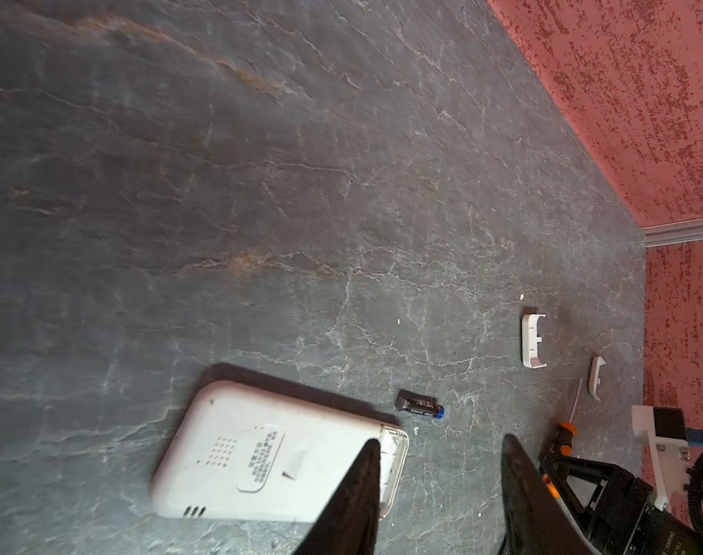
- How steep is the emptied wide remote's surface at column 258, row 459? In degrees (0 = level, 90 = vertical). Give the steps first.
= Normal (right, down, forward): x=0.45, y=-0.09, z=-0.89
Up: x=0.45, y=-0.08, z=-0.89
Result: 1 deg
